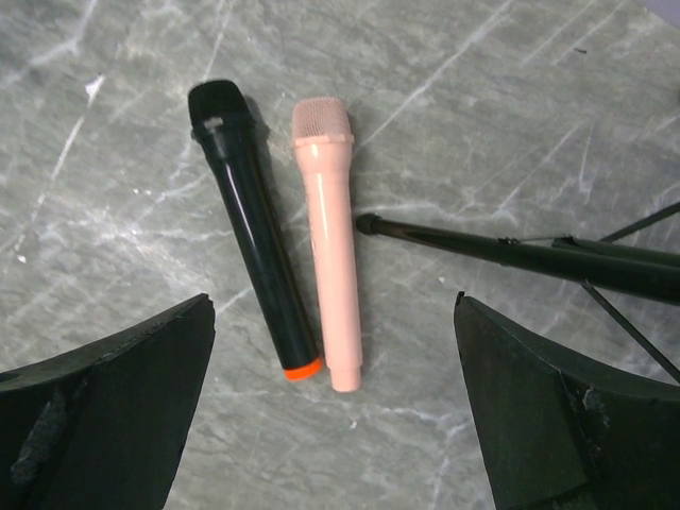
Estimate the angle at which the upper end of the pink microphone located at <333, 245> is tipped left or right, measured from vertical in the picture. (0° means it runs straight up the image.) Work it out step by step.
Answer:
Ends: upper <316, 97>; lower <350, 391>
Result: left by 7°
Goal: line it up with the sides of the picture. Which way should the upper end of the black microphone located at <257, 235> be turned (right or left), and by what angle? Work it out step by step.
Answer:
Ends: upper <207, 81>; lower <305, 378>
Result: turn it right by 18°
